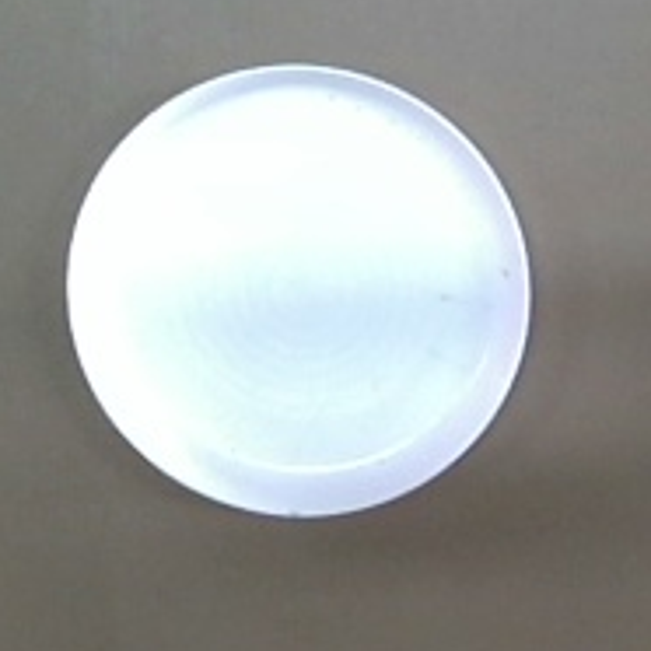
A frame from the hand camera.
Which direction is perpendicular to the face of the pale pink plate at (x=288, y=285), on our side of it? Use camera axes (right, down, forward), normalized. [-0.07, 0.20, -0.98]
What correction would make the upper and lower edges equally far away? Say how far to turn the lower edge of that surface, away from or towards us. Turn it 10 degrees towards us.
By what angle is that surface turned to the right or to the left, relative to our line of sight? 6 degrees left.
